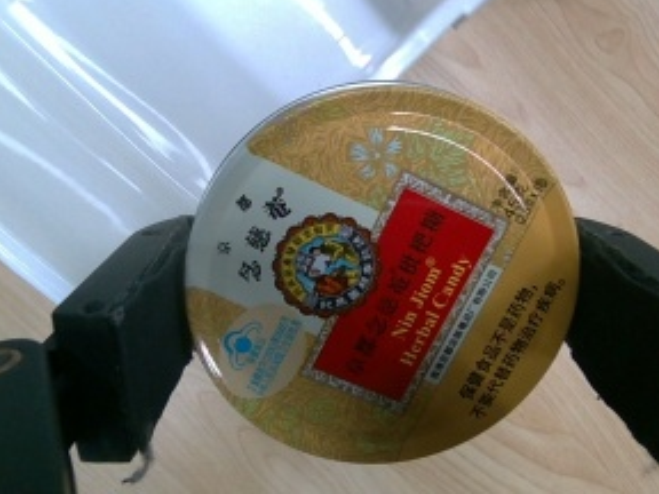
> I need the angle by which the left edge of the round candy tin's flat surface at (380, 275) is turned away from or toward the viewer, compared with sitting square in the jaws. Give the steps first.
Normal (right, down, forward): (0.06, 0.25, -0.97)
Line between the fingertips: (1.00, 0.01, 0.00)
Result: toward by 4°
